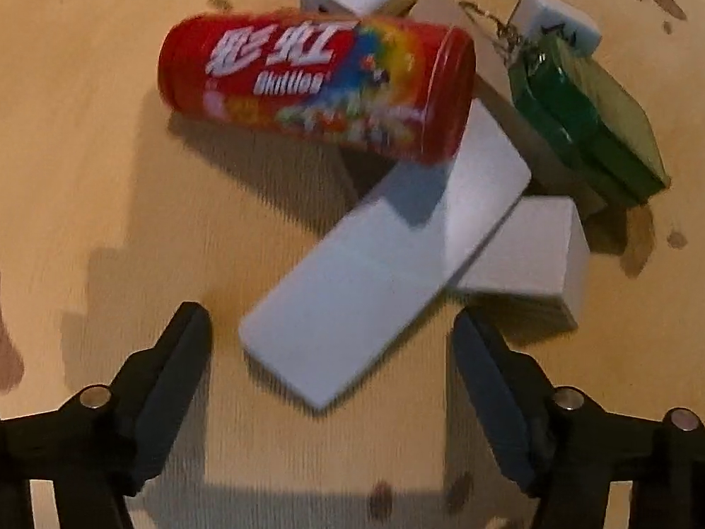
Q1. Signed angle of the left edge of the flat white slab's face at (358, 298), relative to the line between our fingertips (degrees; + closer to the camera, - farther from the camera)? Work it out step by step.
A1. Normal (right, down, forward): (0.13, -0.03, -0.99)
Line between the fingertips: (1.00, 0.00, 0.07)
Result: 4

